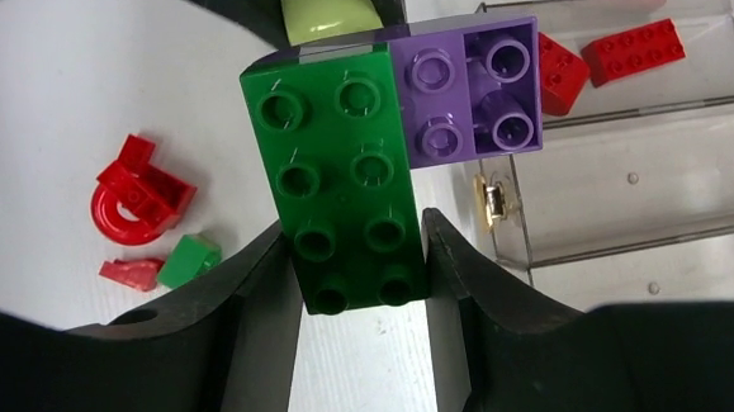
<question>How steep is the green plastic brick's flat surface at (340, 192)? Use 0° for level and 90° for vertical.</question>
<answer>30 degrees</answer>
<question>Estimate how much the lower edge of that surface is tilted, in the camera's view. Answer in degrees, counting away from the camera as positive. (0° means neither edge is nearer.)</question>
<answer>27</answer>
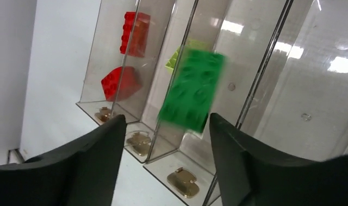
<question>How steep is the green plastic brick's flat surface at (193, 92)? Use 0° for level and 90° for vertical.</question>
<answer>40 degrees</answer>
